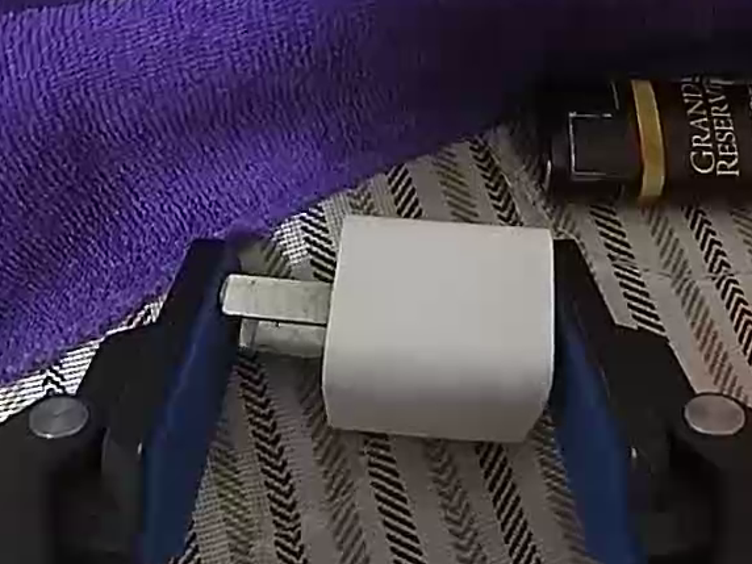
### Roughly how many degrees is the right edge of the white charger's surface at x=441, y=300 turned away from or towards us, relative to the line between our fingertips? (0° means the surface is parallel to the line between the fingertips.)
Towards by 1°

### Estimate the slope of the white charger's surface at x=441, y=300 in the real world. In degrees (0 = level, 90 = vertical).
2°

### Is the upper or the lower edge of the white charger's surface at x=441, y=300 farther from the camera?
Upper

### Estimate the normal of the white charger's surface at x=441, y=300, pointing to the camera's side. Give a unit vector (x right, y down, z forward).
(-0.02, -0.33, -0.95)

